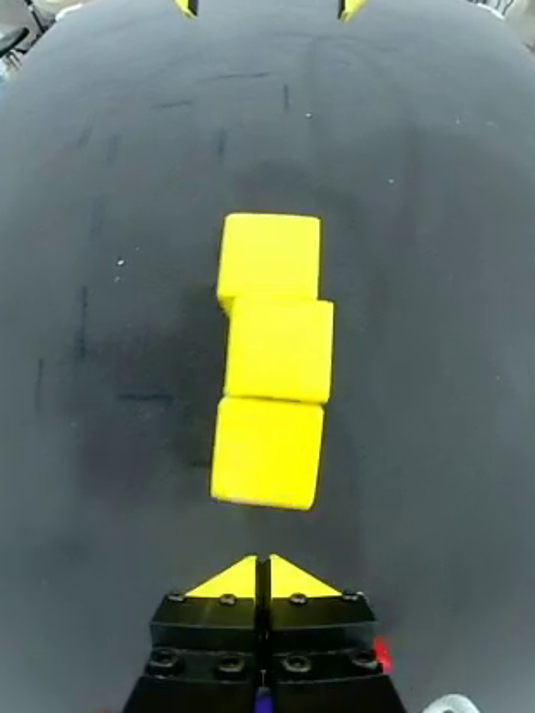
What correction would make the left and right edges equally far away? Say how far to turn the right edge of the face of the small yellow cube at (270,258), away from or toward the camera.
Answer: Turn it away from the camera by 2 deg
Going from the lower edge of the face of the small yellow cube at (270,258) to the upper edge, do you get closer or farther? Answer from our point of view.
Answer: Farther
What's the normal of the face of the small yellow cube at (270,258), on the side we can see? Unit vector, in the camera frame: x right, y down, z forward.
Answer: (-0.04, -0.16, -0.99)
